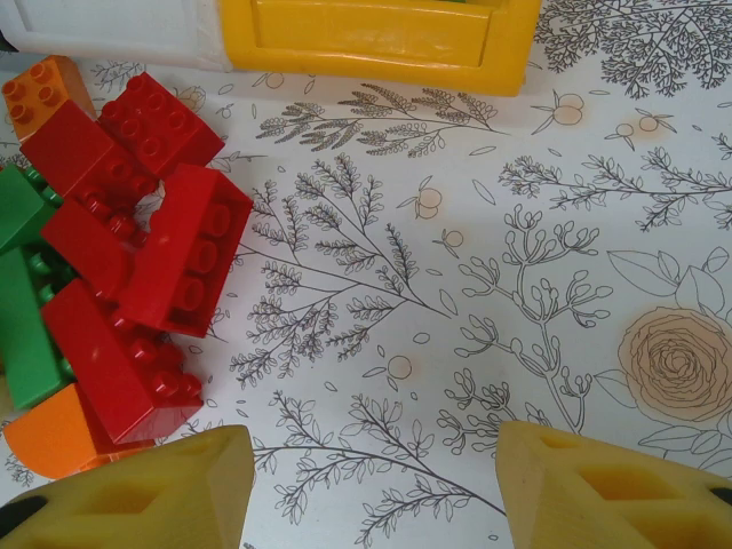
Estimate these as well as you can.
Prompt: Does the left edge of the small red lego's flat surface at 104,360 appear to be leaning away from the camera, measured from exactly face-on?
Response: Yes

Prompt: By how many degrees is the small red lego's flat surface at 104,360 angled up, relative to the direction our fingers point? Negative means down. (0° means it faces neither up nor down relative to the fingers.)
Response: 40

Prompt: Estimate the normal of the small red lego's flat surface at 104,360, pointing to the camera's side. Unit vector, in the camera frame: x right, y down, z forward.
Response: x=-0.19, y=-0.25, z=-0.95

